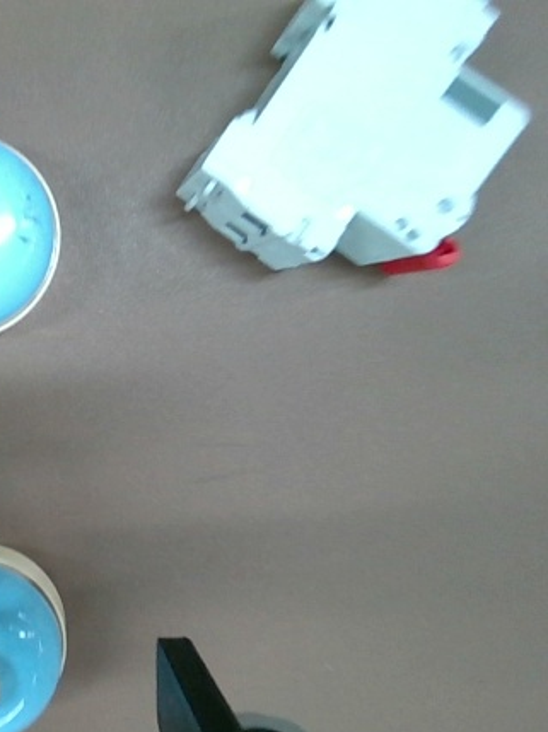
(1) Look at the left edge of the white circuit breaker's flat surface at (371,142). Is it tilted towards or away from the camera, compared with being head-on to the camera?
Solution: Towards.
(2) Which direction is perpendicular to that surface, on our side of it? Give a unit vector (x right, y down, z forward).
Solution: (0.33, 0.06, -0.94)
